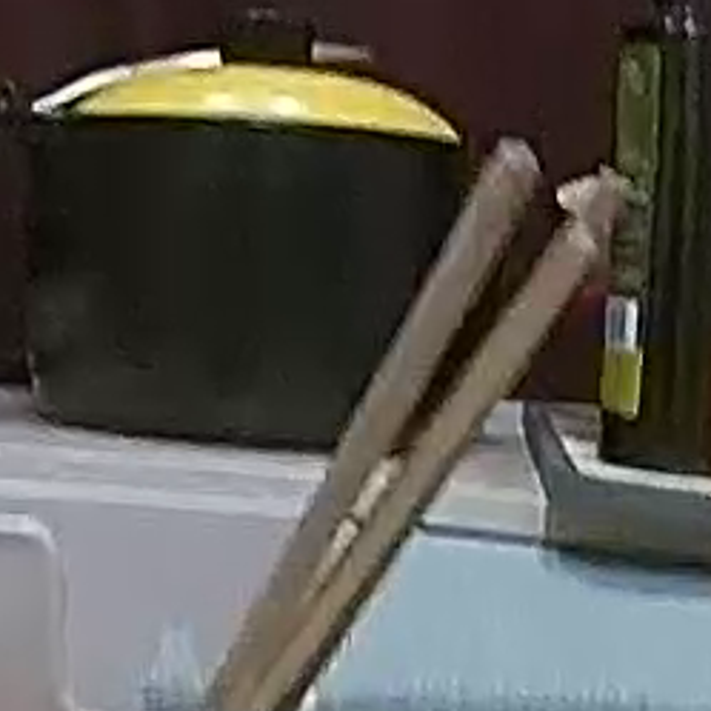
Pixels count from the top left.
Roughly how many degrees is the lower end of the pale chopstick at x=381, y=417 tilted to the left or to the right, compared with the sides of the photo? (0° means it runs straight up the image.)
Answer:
29° to the left
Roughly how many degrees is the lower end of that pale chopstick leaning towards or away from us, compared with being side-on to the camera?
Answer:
33° away from us
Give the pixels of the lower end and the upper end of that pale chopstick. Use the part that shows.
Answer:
x=227, y=690 and x=531, y=147
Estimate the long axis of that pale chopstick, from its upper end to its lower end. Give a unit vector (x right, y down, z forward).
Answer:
(-0.41, 0.76, 0.50)
